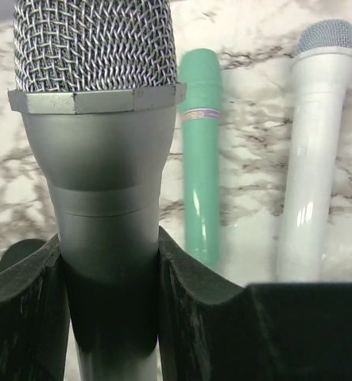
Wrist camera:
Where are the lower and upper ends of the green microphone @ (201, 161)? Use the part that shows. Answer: (200, 268) and (201, 48)
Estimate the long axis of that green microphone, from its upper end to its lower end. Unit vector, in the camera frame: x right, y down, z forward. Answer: x=-0.01, y=1.00, z=-0.08
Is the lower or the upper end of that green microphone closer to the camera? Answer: Lower
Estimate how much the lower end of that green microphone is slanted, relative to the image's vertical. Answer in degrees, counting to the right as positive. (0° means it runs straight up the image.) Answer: 0
